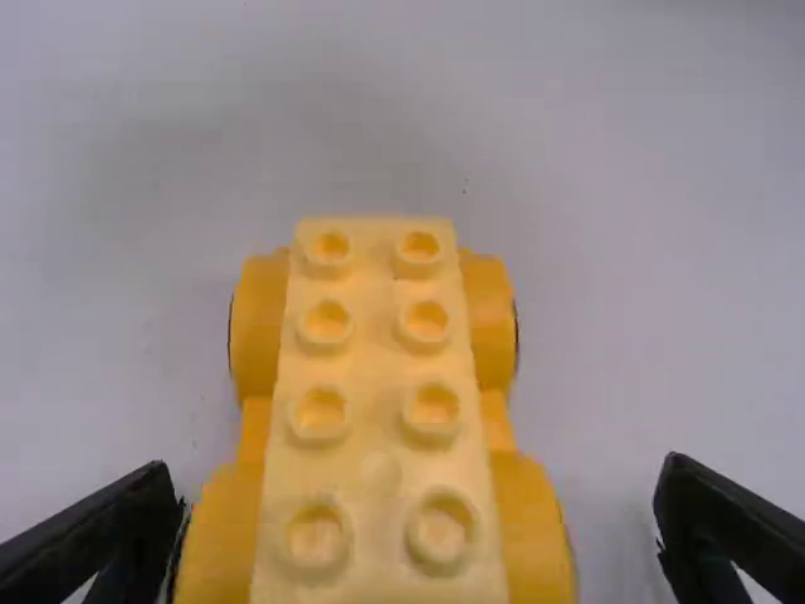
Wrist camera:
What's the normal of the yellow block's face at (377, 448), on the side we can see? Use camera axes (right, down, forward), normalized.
[0.07, -0.60, -0.80]
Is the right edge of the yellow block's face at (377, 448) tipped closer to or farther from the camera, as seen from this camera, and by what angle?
Farther from the camera by 2°.
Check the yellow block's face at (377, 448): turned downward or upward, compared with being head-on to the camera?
Upward.
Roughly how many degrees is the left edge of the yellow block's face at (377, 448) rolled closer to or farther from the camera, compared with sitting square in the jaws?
Closer to the camera by 5°.
